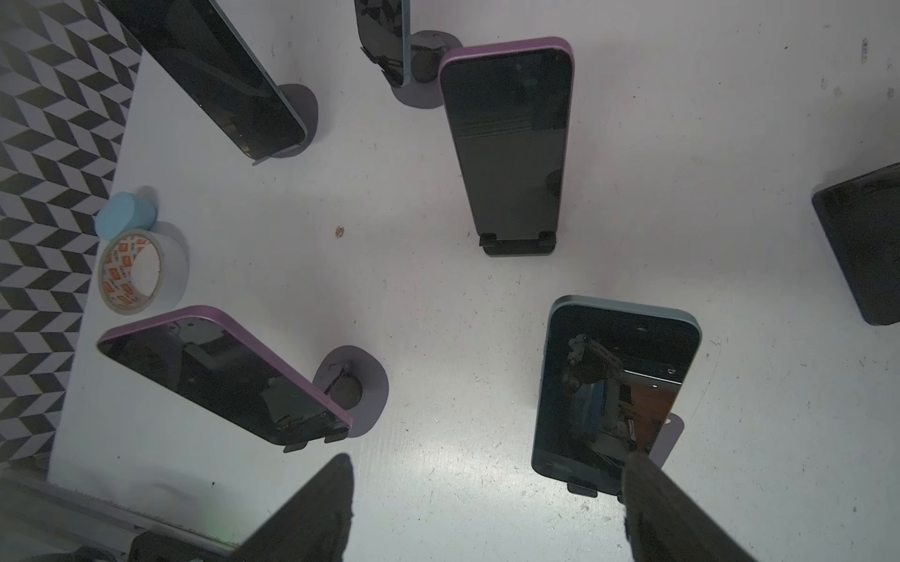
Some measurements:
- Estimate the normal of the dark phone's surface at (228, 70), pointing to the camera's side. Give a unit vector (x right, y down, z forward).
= x=0.20, y=0.83, z=-0.52
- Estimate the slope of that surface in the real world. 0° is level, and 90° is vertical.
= 71 deg.
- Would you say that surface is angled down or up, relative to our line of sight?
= Down.
